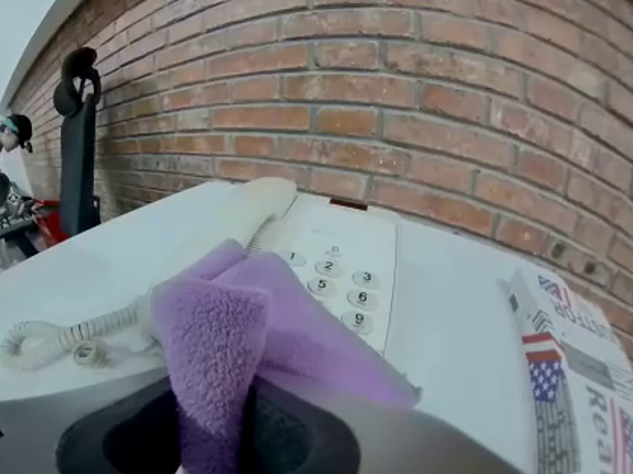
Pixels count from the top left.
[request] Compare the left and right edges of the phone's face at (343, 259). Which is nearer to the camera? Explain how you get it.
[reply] Normal (right, down, forward): (0.12, -0.75, -0.65)
Result: the left edge
